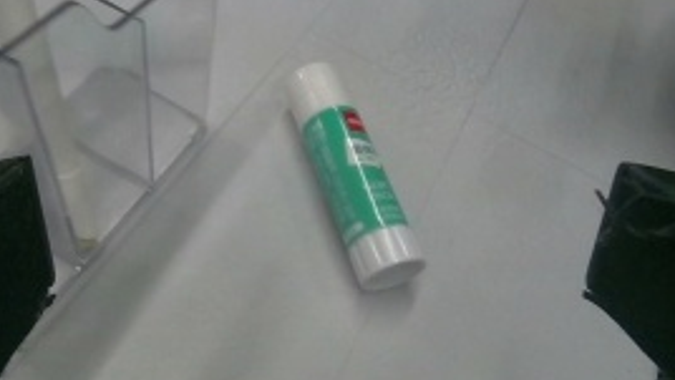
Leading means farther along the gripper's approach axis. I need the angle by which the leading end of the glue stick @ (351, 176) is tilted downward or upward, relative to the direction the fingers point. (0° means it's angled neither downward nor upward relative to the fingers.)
Up by 44 degrees.
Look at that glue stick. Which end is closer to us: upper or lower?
Lower.
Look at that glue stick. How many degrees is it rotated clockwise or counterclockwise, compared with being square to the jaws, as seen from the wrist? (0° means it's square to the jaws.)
CCW by 23 degrees.
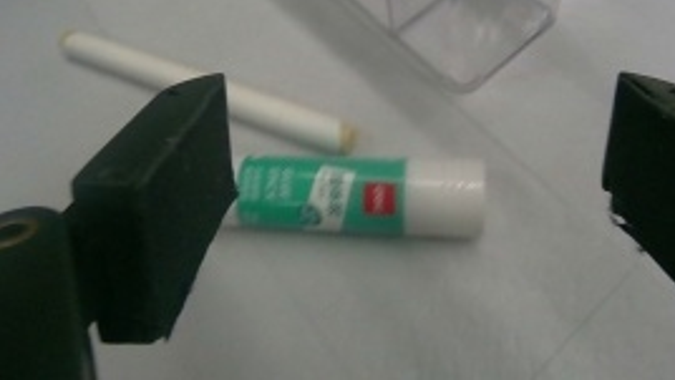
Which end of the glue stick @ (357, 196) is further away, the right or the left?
Left.
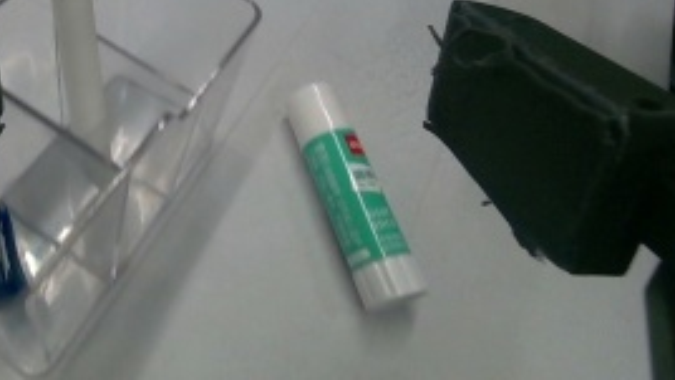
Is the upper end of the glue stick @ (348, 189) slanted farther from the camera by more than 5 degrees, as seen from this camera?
Yes.
